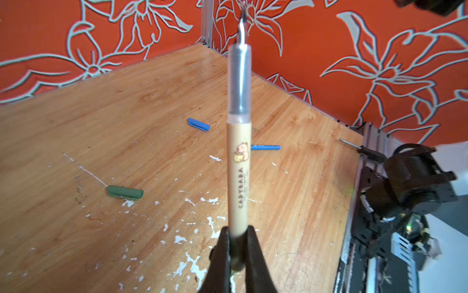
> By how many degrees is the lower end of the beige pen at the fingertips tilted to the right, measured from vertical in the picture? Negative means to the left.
-1
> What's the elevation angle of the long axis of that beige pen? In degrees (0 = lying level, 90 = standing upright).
53 deg.
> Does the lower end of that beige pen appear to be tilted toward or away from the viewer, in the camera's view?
Away from the viewer.
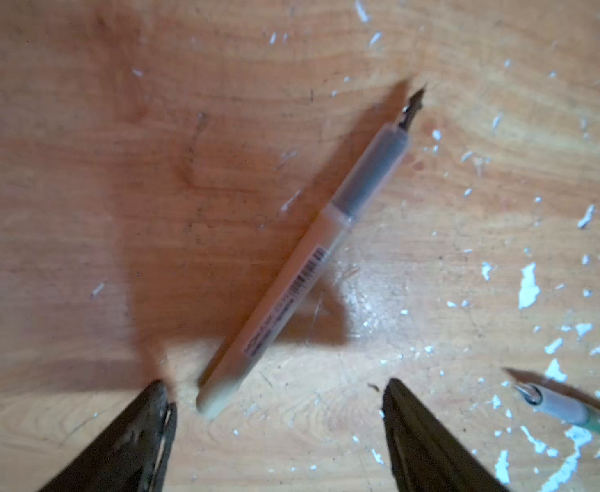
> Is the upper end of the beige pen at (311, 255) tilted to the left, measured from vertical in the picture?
No.
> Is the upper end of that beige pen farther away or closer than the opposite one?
Closer.
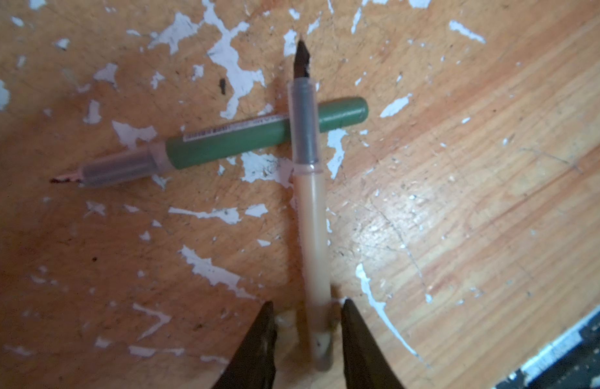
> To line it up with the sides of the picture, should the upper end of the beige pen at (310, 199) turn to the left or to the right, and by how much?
Turn it 5 deg to the right.
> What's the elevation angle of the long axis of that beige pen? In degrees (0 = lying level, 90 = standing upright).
7 deg.
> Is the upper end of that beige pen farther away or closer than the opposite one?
Closer.
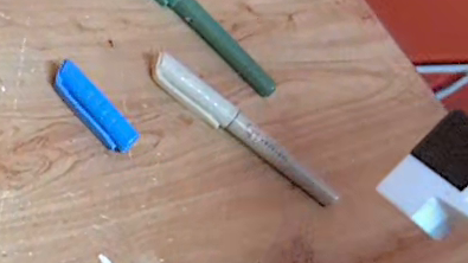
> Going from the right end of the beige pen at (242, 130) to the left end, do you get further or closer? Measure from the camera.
Closer.
